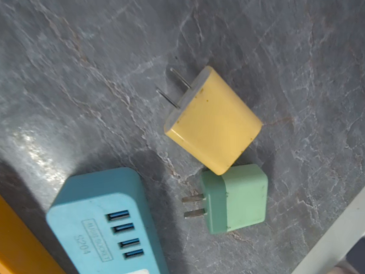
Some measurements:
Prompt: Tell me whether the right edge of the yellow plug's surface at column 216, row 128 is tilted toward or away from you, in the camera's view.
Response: away

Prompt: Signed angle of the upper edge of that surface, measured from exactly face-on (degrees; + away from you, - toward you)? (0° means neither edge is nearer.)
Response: -15

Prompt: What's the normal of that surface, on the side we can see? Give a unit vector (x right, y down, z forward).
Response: (0.09, 0.28, -0.96)

